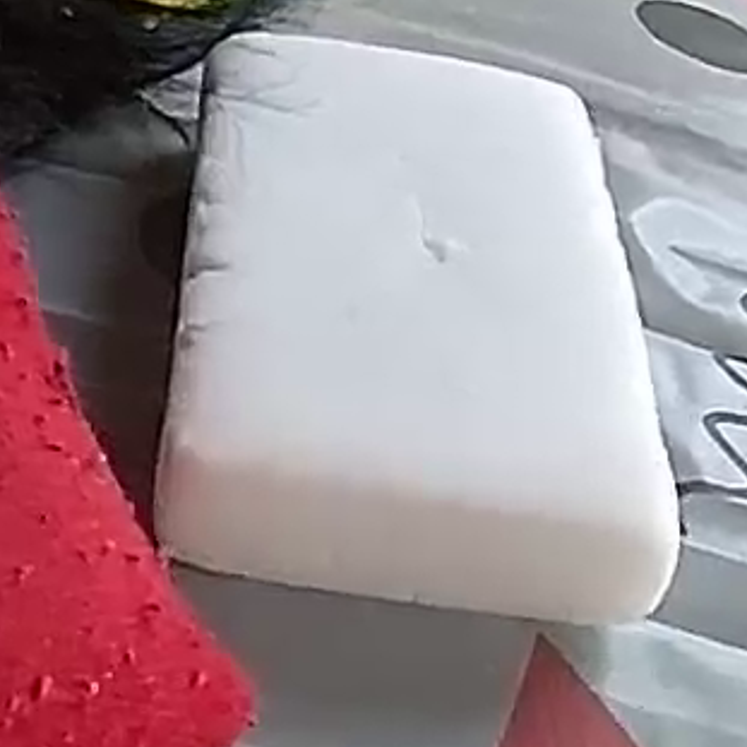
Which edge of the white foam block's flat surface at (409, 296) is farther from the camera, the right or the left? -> the right edge
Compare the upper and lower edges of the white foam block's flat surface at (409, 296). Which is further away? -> the upper edge
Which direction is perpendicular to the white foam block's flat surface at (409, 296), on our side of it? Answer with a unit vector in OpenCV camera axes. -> (0.20, -0.73, -0.65)
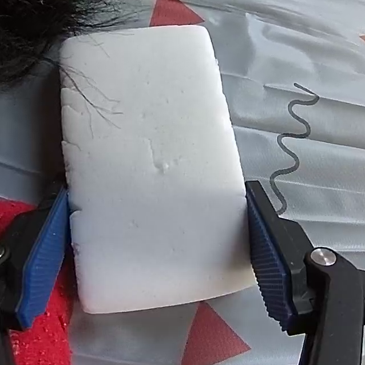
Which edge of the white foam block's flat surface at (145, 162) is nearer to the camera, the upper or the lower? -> the lower edge
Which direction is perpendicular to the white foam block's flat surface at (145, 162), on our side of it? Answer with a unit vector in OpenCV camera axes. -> (0.11, -0.18, -0.98)
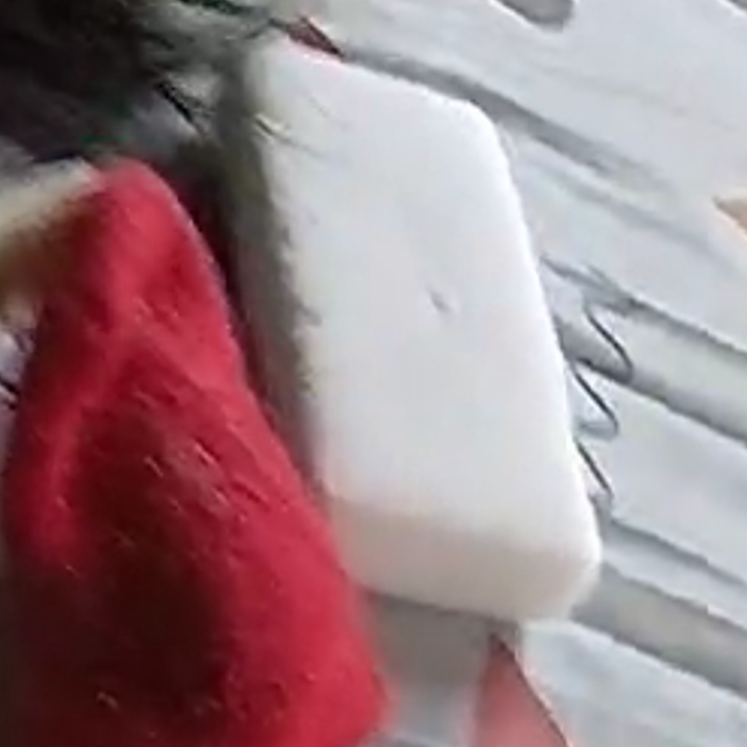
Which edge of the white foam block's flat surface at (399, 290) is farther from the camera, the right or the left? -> the right edge
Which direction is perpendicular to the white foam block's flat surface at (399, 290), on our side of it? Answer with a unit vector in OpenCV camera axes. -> (0.48, -0.60, -0.64)
